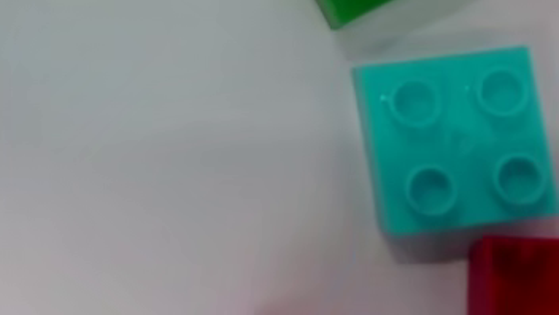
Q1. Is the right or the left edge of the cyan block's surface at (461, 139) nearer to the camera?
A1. Left.

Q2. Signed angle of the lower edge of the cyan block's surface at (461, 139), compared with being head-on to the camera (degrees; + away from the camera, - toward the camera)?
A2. 0

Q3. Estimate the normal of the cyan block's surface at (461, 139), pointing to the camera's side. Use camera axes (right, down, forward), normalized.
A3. (0.11, 0.03, -0.99)

